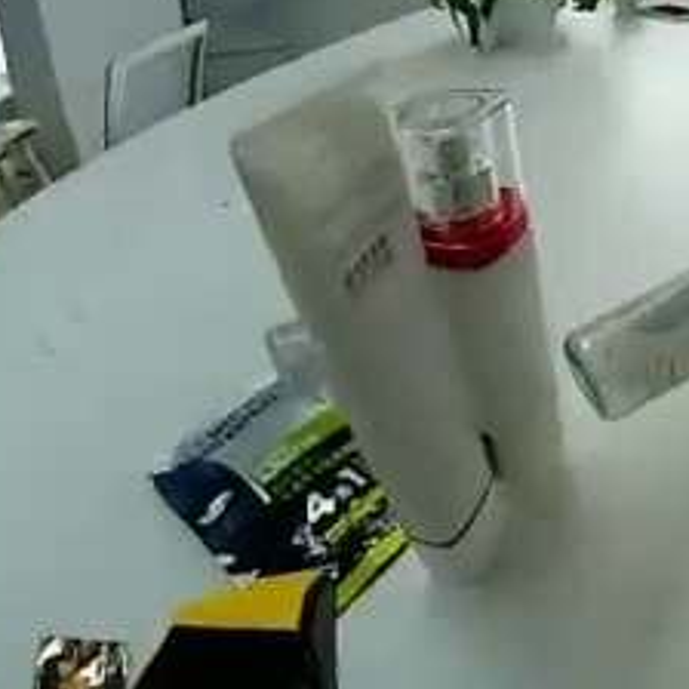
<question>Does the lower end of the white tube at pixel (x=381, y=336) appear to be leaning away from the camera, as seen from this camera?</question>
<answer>Yes.</answer>
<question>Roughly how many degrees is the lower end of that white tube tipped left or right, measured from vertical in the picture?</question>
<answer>20° right.</answer>
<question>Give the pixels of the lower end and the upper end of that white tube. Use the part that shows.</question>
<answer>(x=476, y=567) and (x=308, y=97)</answer>
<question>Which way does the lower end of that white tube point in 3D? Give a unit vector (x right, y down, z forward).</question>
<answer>(0.32, 0.80, 0.51)</answer>
